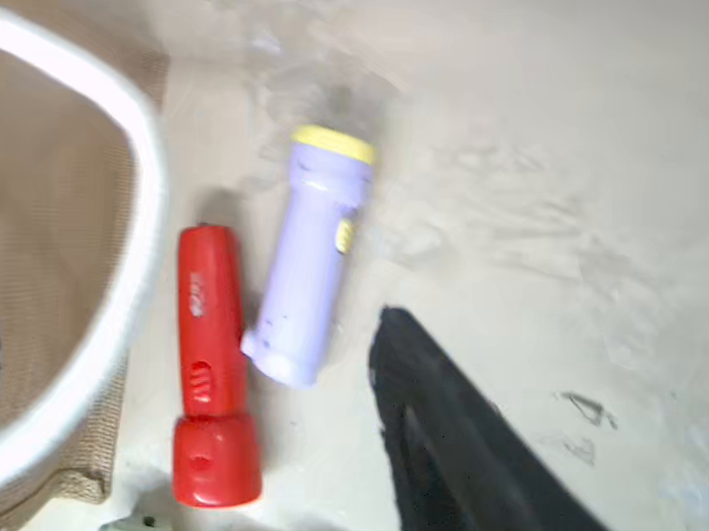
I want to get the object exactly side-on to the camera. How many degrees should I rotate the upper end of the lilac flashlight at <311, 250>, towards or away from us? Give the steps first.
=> Ends: upper <336, 131>; lower <283, 383>
Axis, lower to upper (right, down, forward): x=0.25, y=-0.96, z=-0.08
Result: Turn it away from us by 5°.
